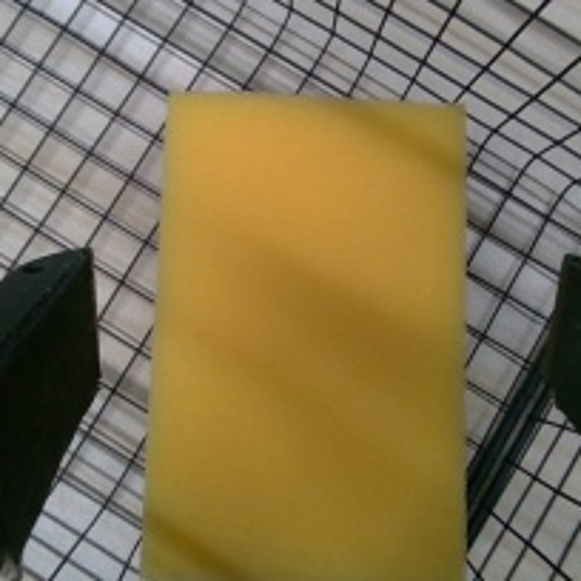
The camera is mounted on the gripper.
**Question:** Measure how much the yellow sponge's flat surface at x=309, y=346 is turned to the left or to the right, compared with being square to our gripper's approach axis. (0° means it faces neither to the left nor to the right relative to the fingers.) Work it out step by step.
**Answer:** Normal (right, down, forward): [0.05, -0.05, -1.00]
Fingers: [-0.05, -0.39, 0.92]
Result: 0 degrees

